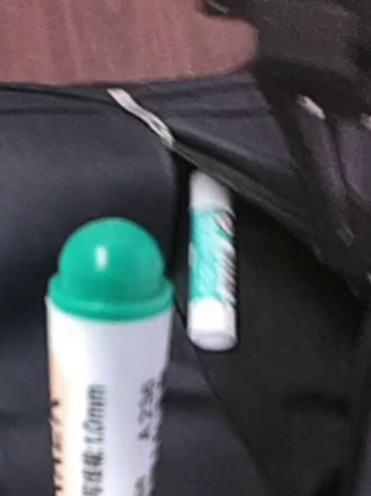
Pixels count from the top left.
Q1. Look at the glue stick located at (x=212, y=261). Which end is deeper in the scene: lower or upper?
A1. Upper.

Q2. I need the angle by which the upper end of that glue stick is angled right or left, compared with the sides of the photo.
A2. 0 degrees.

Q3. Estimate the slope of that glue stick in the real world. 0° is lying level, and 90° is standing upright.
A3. 4 degrees.

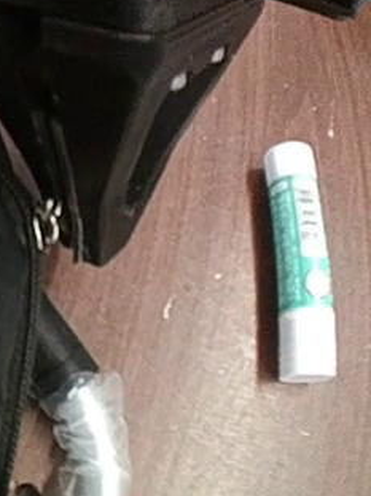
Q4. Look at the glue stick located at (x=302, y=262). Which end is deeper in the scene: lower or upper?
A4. Upper.

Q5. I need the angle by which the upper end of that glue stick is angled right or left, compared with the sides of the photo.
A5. 7 degrees left.

